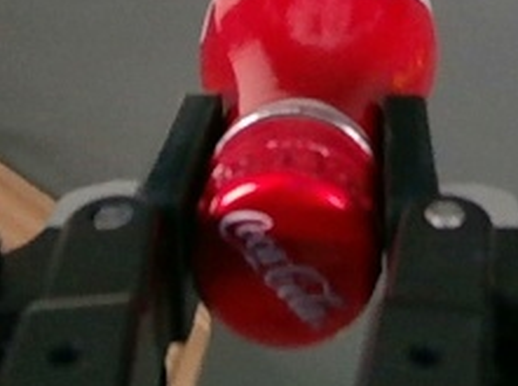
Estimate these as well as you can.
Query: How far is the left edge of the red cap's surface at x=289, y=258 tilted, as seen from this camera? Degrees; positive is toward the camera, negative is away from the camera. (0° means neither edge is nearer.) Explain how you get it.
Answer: Normal (right, down, forward): x=-0.07, y=0.46, z=-0.88
Result: -3
